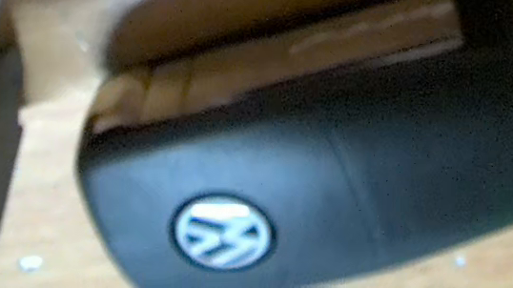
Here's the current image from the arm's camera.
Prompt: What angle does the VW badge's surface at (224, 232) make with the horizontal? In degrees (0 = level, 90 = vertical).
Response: 4°

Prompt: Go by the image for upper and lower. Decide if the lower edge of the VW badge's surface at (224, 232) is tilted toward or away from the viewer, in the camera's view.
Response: away from the viewer

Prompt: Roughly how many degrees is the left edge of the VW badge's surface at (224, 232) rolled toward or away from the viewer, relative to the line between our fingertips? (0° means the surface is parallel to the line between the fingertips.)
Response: away from the viewer by 1°

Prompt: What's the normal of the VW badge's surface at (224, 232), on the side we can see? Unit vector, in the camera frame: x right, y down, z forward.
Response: x=-0.07, y=0.75, z=-0.66

